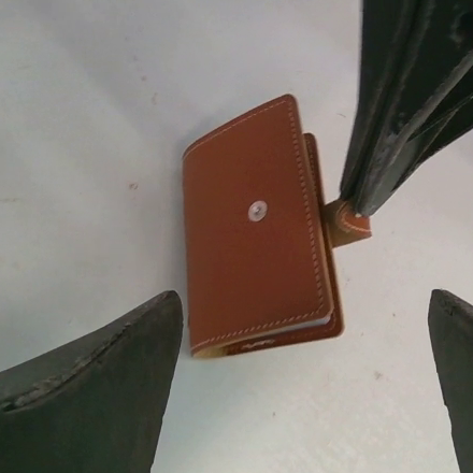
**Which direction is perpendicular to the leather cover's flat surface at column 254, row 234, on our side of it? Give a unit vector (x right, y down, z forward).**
(-0.62, -0.26, -0.74)

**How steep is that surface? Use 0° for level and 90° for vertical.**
51 degrees

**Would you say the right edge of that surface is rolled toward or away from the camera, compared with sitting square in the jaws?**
toward the camera

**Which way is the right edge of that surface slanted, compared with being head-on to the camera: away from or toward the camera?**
toward the camera

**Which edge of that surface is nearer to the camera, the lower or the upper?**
the lower edge

